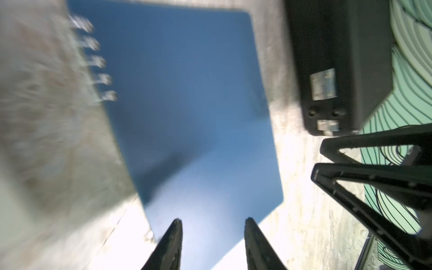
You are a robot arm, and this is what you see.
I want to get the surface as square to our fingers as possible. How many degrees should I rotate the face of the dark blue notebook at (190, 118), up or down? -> Turn it down by 24°.
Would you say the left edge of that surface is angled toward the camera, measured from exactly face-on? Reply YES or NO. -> YES
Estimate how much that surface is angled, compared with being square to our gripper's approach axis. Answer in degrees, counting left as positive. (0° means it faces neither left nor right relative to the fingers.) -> -34
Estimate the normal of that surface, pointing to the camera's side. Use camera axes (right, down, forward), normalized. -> [0.54, 0.04, -0.84]
